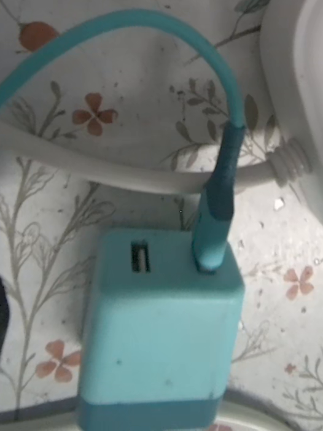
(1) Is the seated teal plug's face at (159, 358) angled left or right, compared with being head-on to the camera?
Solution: right
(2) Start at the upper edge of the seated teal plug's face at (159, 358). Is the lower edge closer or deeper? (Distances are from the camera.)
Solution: deeper
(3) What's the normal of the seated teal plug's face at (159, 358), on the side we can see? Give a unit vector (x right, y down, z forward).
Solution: x=0.09, y=0.51, z=-0.86
